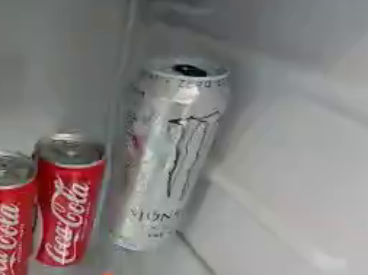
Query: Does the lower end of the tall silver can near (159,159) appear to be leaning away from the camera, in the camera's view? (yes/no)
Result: Yes
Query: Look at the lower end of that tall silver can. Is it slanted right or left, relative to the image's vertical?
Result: Left
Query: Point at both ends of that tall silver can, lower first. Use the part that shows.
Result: (131,249) and (191,57)
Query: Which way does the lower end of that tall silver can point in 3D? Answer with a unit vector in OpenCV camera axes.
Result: (-0.23, 0.91, 0.34)
